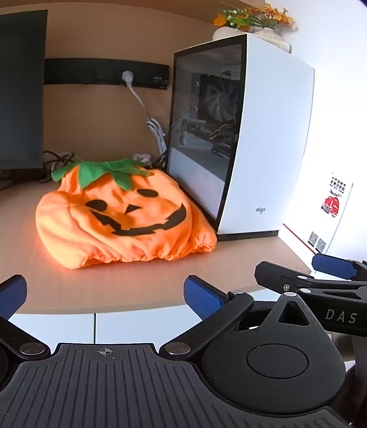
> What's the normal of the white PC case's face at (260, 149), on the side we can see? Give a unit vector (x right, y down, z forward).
(0.37, 0.49, -0.79)
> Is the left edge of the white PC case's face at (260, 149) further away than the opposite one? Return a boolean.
False
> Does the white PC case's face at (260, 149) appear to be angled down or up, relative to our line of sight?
Down
